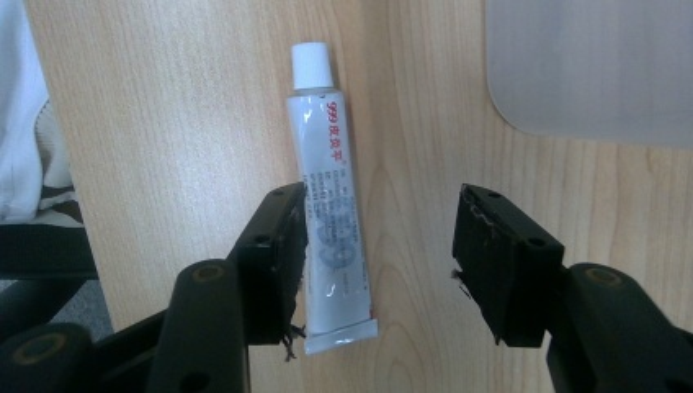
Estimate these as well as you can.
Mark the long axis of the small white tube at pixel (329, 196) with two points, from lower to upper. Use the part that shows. (346, 349) and (312, 42)
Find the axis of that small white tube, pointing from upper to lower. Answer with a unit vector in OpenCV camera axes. [0.09, 0.95, 0.30]
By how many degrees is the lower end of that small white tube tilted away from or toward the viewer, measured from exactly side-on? Away by 21°.
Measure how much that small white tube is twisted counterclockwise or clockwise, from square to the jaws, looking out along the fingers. CCW by 6°.
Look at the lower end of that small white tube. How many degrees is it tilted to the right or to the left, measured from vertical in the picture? Right by 6°.
